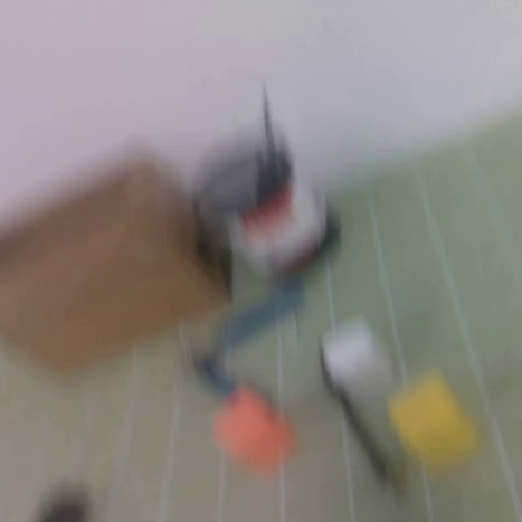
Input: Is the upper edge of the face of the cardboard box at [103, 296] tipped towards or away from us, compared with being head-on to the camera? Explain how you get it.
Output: Normal (right, down, forward): (-0.02, 0.68, -0.73)
Result: towards
